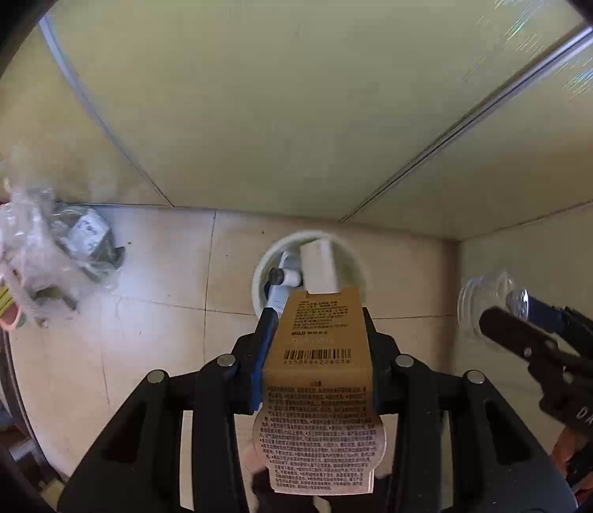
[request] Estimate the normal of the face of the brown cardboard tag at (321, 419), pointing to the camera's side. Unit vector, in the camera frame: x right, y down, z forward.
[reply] (-0.18, -0.25, -0.95)
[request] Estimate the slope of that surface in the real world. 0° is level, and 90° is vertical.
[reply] 20 degrees.
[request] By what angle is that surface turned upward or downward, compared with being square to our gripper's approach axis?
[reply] 30 degrees upward.
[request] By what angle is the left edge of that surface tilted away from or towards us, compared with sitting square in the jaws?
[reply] 6 degrees away from us.
